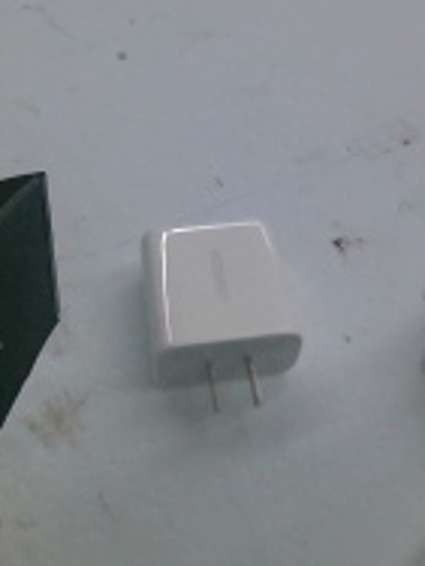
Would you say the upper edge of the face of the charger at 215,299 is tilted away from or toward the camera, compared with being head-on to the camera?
Away.
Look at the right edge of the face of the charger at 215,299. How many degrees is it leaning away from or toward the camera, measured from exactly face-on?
Toward by 1°.
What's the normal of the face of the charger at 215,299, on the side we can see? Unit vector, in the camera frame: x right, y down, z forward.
(-0.02, -0.59, -0.81)
